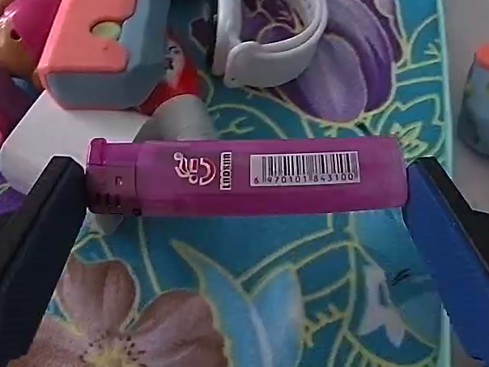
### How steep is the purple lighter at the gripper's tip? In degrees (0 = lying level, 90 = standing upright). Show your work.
Ends: right x=406, y=169; left x=86, y=179
Axis, left to right (right, down, forward): [1.00, -0.03, -0.01]
Up: [-0.11, -0.39, -0.91]
Result: 5°

